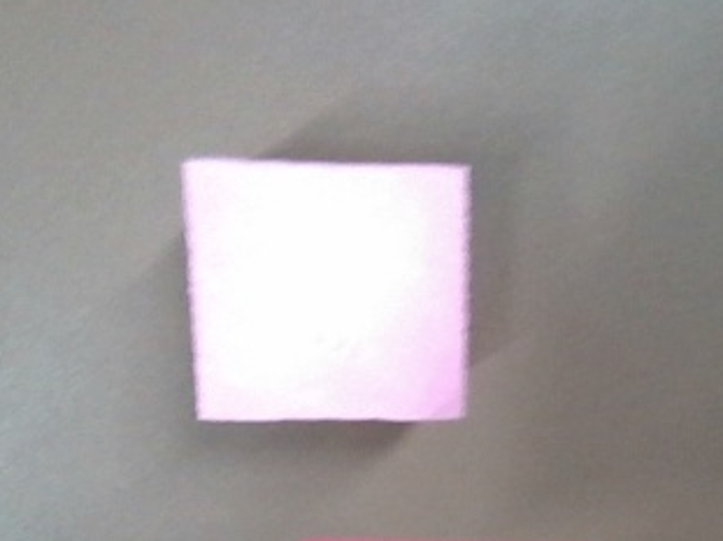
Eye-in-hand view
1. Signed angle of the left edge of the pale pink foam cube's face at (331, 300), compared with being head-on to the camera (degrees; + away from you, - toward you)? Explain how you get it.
Normal (right, down, forward): x=0.00, y=0.02, z=-1.00
Result: 2
